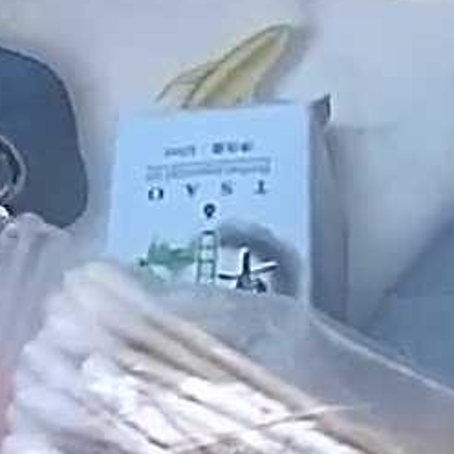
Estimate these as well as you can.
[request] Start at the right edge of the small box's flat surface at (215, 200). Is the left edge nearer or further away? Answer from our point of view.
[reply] further away
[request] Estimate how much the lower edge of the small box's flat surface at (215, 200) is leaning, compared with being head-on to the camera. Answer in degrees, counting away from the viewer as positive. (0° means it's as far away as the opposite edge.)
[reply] -33
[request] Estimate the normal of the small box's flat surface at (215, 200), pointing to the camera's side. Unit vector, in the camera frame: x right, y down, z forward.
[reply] [-0.17, -0.53, -0.83]
